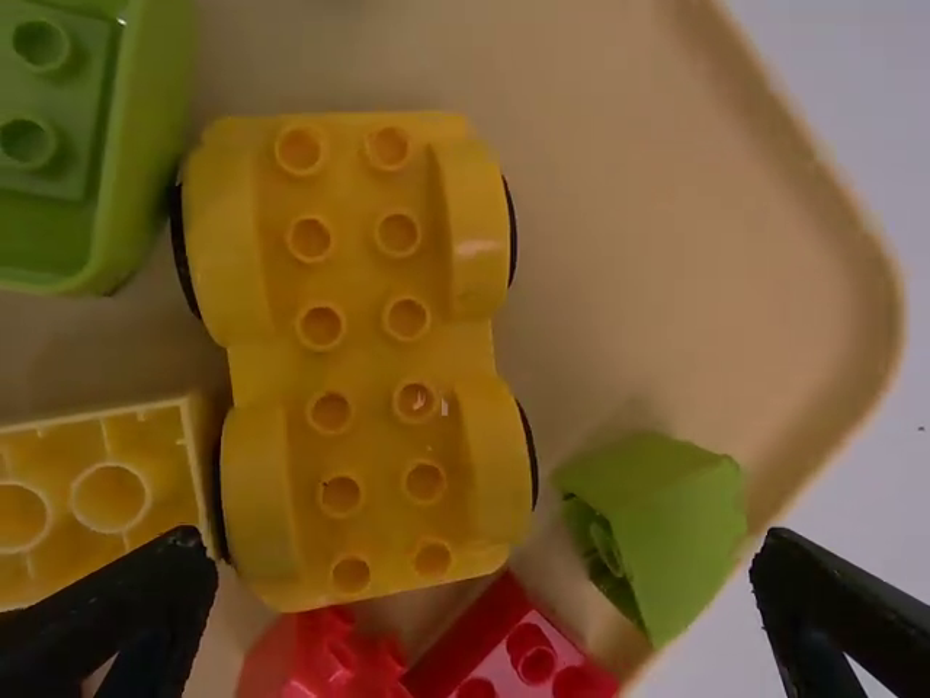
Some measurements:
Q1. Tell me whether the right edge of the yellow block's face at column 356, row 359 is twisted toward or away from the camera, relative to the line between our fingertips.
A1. Away from the camera.

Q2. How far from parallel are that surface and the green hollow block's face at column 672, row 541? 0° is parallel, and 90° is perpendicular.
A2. 3°.

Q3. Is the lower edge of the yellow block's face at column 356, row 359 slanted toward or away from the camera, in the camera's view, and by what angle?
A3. 3° away from the camera.

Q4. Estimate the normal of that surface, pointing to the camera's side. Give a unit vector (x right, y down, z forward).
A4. x=0.21, y=0.04, z=-0.98

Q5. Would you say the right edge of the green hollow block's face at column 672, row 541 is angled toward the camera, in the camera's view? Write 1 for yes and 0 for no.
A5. 0

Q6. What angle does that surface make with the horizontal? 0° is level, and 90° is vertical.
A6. 4°.

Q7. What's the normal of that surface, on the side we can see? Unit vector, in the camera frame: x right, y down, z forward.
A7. x=0.17, y=0.00, z=-0.99

